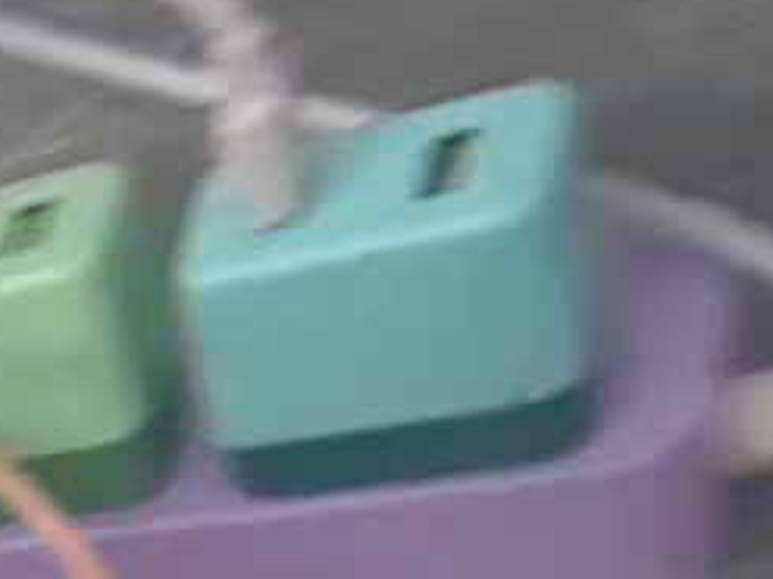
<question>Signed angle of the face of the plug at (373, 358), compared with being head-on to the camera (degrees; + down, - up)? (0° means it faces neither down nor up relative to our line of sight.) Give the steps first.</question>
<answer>Normal (right, down, forward): (-0.08, 0.68, -0.73)
Result: 44</answer>
